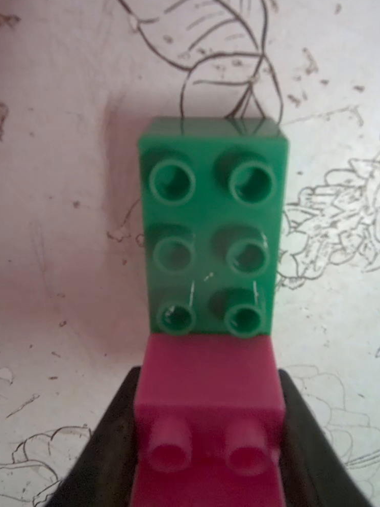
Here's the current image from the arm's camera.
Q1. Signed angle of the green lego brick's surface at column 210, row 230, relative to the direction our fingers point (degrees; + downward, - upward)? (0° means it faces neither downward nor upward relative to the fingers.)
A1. -7

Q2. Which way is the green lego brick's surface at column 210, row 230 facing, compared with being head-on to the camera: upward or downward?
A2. down

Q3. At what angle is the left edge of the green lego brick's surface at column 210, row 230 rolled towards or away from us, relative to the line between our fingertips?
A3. 2° away

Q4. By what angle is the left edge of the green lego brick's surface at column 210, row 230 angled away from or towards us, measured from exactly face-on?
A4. 2° away

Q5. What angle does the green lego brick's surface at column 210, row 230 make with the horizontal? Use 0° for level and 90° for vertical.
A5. 3°

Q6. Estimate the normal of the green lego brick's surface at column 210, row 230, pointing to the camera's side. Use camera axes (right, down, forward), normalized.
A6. (-0.09, 0.48, -0.88)

